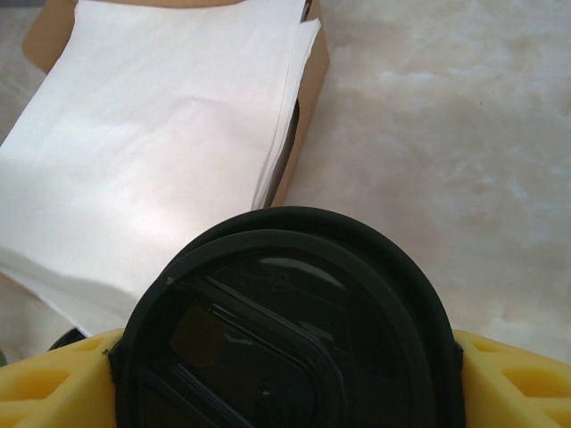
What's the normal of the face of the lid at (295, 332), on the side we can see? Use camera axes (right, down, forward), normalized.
x=-0.30, y=-0.17, z=-0.94
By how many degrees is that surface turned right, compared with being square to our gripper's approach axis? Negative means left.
-21
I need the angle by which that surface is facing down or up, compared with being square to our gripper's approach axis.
36 degrees up
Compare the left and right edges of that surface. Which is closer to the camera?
the right edge
